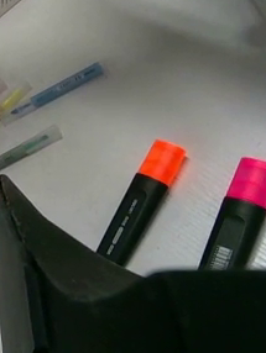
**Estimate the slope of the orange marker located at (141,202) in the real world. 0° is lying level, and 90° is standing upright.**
2°

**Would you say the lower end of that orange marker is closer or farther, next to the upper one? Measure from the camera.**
closer

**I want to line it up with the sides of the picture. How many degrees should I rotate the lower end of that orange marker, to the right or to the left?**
turn it right by 28°

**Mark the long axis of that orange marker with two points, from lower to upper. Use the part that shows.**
(110,260) and (172,143)

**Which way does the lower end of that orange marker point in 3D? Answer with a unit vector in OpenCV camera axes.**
(-0.45, 0.87, -0.21)

